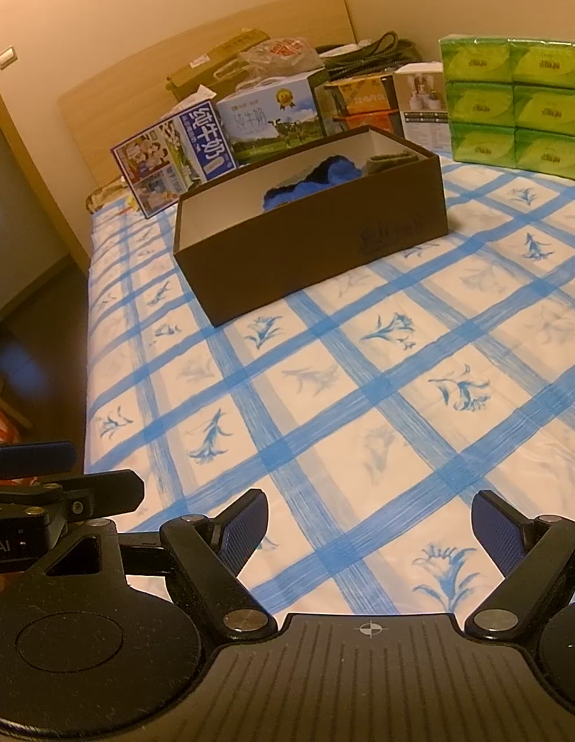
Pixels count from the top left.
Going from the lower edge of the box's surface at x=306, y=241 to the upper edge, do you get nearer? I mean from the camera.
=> yes
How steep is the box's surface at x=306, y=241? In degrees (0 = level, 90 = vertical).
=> 89 degrees
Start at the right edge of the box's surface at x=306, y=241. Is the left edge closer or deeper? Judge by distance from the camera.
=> closer
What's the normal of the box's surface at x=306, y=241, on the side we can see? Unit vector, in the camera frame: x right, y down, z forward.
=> (0.21, 0.63, -0.75)
